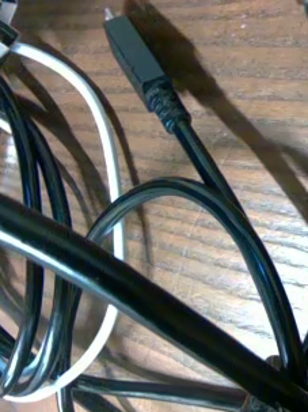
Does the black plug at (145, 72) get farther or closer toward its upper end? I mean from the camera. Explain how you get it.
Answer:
Ends: upper (105, 10); lower (180, 126)
Axis, lower to upper (right, down, forward): (-0.47, -0.80, 0.37)
Result: Farther
